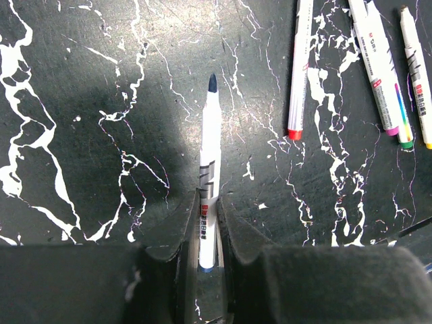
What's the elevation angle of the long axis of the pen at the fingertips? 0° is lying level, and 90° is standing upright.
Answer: 17 degrees
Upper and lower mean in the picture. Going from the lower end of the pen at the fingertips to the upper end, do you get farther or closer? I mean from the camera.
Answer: closer
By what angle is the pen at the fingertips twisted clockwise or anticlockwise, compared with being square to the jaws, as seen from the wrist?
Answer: clockwise by 2 degrees
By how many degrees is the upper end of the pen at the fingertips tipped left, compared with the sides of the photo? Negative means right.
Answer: -3
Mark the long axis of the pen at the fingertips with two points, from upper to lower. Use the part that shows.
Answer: column 214, row 73 and column 205, row 271
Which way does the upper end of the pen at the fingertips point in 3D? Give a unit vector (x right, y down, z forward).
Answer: [0.05, -0.82, -0.58]
